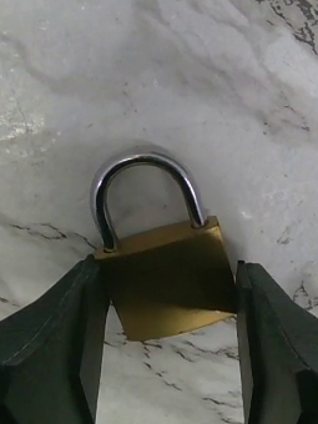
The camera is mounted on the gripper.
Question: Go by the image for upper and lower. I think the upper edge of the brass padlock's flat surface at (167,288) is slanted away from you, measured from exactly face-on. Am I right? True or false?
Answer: False.

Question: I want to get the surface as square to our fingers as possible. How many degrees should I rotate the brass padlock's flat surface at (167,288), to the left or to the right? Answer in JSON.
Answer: {"turn": "left", "degrees": 1}

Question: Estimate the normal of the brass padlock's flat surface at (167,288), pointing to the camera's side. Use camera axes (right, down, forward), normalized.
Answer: [-0.05, 0.36, -0.93]

